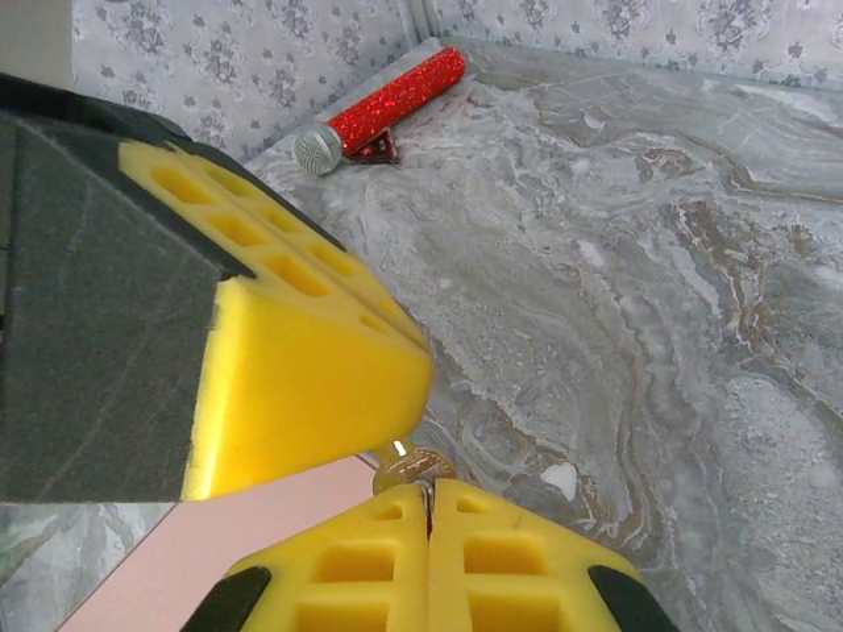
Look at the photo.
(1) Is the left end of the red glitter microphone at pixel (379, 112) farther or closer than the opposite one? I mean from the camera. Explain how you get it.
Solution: Ends: left (299, 163); right (463, 59)
Axis, right to left (right, down, forward): (-0.73, 0.61, -0.31)
Result: closer
